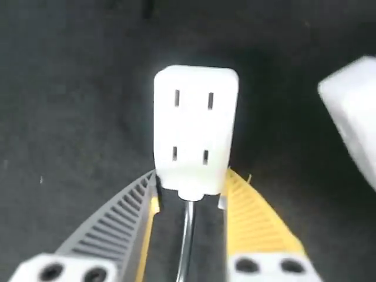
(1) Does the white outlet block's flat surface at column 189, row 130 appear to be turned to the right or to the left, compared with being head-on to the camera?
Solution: Left
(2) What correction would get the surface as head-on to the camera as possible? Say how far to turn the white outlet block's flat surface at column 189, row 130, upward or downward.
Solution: Turn it up by 23 degrees
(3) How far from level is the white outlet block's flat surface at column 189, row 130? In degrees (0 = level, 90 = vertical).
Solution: 9 degrees
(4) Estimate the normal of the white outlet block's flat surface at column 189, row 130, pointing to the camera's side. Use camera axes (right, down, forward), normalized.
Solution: [-0.14, 0.42, -0.89]
